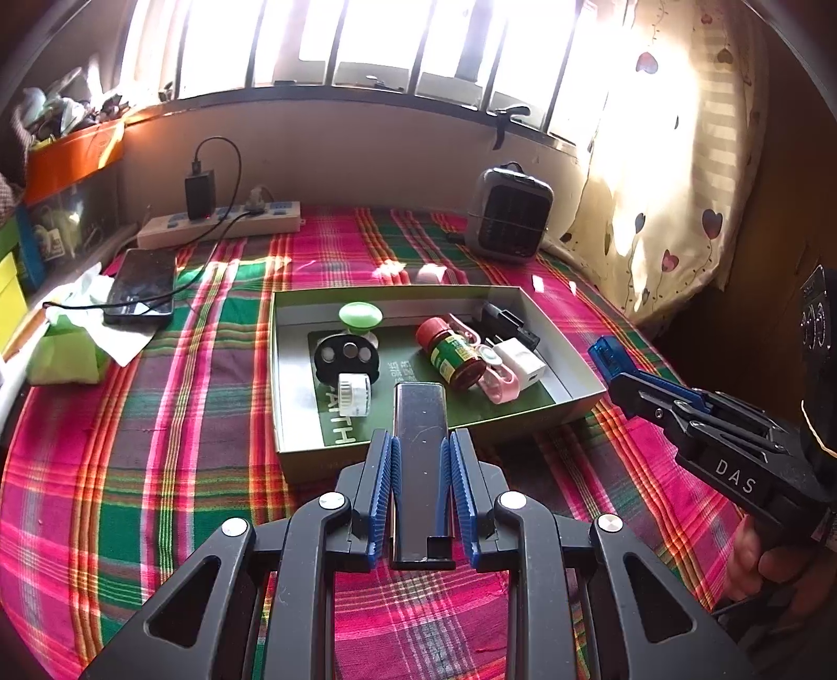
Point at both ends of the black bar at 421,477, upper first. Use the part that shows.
419,382 and 423,570
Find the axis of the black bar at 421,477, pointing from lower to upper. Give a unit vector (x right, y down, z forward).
(-0.01, -0.61, 0.79)
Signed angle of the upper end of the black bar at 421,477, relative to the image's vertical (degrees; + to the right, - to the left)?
-1
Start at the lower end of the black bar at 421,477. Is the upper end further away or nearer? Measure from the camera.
further away
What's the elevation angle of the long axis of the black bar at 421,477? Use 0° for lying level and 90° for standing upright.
2 deg
